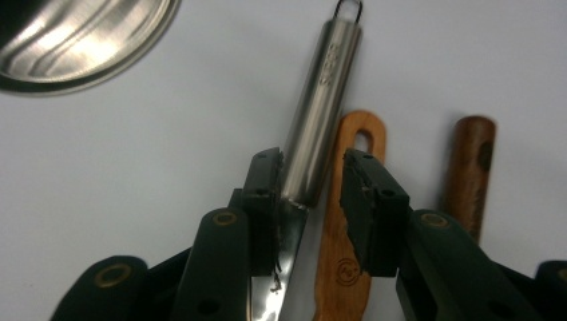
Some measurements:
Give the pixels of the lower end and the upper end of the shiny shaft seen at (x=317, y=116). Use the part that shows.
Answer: (x=293, y=202) and (x=344, y=19)
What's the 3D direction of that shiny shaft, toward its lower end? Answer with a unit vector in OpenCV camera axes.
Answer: (-0.27, 0.94, -0.21)
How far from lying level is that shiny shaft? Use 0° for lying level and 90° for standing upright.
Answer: 1°.
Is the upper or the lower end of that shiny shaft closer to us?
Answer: Lower.
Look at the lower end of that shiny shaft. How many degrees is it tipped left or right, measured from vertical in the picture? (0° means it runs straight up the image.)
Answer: 15° left.
